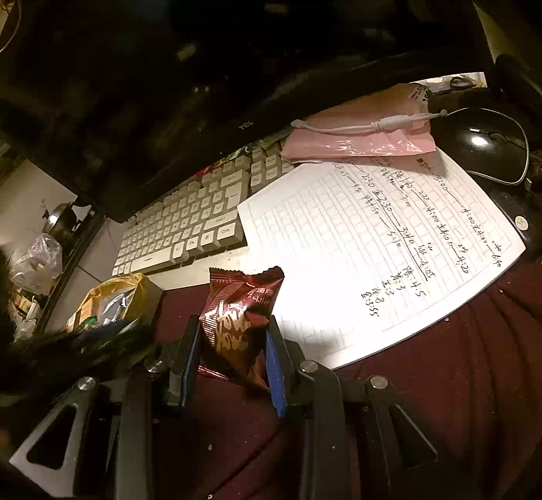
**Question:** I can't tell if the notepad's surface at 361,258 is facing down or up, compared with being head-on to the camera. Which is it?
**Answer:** up

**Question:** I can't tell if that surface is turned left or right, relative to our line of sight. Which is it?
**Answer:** left

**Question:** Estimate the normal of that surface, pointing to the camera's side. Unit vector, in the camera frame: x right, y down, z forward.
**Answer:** [-0.52, -0.36, -0.77]

